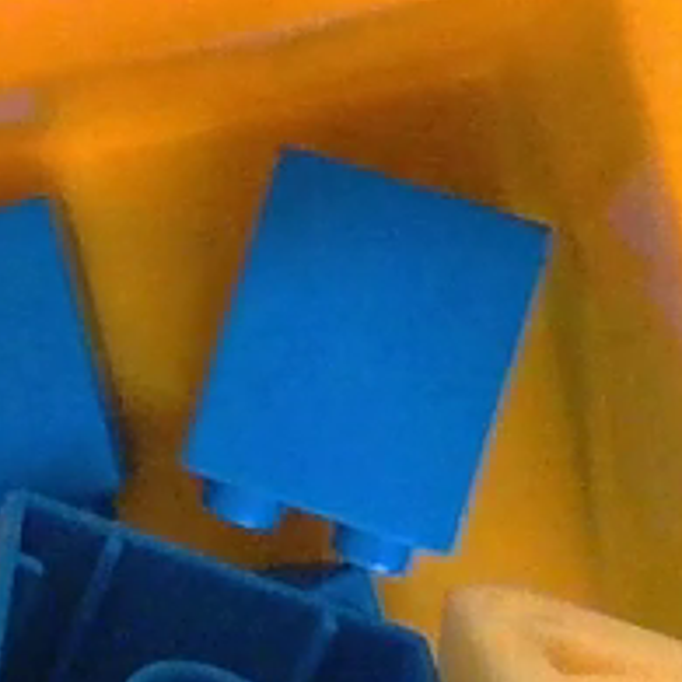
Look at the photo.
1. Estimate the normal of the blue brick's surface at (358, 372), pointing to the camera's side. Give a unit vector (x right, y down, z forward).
[0.02, 0.08, -1.00]
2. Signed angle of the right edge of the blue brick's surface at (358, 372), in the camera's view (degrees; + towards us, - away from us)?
-2
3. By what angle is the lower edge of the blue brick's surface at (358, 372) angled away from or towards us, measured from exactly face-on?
away from us by 6°
